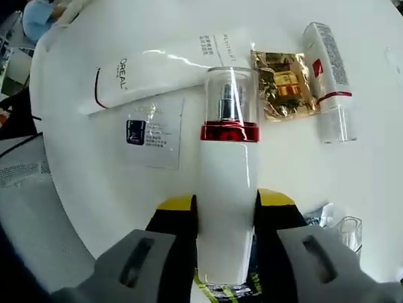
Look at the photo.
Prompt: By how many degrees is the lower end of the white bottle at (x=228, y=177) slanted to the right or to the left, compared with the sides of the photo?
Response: to the left by 3°

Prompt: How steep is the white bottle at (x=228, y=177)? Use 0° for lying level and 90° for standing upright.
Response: 1°

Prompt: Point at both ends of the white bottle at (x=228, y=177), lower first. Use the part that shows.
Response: (x=222, y=284) and (x=232, y=67)

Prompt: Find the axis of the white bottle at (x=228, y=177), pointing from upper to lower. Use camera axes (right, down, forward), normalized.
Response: [-0.05, 1.00, 0.02]

